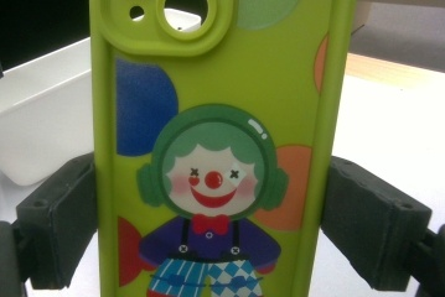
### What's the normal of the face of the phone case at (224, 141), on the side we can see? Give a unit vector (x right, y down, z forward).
x=0.12, y=0.24, z=-0.96

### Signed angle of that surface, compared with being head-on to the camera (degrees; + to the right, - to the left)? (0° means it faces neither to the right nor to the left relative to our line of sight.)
8

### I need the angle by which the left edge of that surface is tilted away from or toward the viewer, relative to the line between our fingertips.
1 degree away from the viewer

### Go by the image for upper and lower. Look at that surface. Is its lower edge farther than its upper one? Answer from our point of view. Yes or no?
yes

